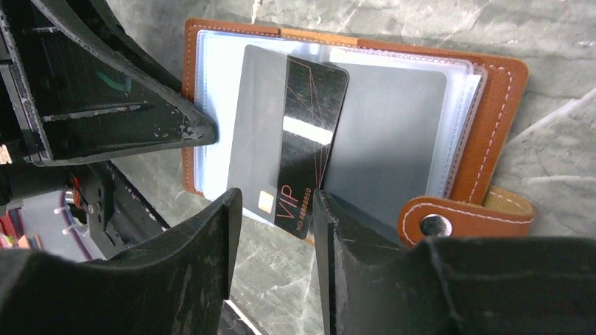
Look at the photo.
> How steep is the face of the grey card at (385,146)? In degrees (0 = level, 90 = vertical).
2 degrees.
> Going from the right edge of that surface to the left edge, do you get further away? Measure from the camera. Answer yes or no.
Yes.
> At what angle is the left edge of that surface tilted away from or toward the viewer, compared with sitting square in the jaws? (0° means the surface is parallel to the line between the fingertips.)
37 degrees away.
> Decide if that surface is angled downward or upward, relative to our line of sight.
Down.
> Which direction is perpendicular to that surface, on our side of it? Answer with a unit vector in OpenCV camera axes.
(-0.59, 0.27, -0.76)
